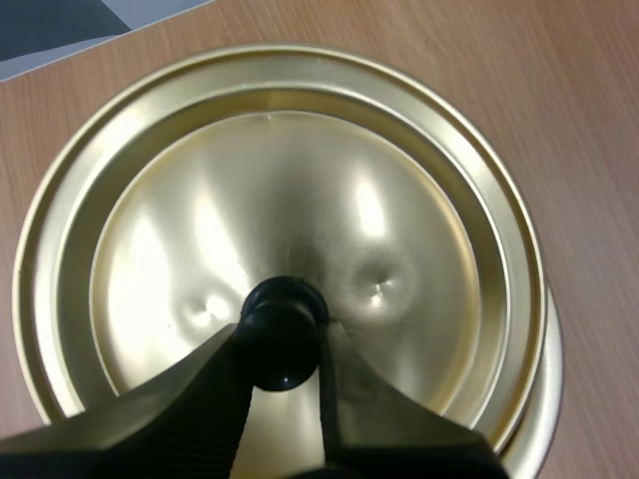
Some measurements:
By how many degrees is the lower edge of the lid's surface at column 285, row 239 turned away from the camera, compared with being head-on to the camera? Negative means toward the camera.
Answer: -1
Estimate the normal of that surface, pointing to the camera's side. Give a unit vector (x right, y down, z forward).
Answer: (-0.04, -0.02, -1.00)
